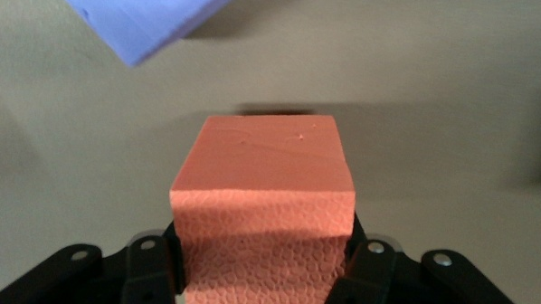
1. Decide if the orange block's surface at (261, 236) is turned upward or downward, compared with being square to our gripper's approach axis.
down
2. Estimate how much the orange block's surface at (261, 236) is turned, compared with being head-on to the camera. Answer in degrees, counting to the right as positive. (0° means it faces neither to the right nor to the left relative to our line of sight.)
-3
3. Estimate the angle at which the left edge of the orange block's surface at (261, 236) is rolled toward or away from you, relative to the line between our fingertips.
1° toward
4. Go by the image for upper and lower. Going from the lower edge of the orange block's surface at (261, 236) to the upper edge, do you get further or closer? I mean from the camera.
closer
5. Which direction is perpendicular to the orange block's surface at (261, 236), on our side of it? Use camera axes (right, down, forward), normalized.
[-0.03, 0.45, -0.89]
